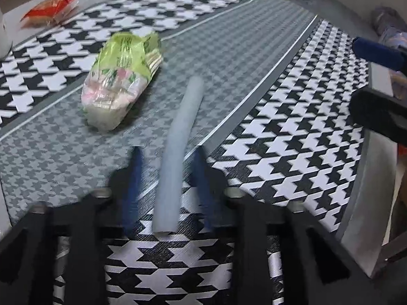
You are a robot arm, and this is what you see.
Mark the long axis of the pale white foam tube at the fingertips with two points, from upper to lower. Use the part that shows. (194, 75) and (157, 232)
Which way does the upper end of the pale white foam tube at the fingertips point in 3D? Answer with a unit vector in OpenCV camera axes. [0.12, -0.86, 0.49]
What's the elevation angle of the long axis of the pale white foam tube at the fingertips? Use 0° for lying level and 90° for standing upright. 3°.
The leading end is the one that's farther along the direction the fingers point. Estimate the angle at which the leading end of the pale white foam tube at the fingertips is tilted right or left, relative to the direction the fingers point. Right by 15°.
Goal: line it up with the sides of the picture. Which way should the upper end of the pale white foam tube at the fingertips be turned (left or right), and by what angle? Turn it left by 13°.
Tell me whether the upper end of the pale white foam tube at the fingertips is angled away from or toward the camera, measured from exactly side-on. Away from the camera.
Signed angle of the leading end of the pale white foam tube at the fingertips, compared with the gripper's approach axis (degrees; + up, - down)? 32
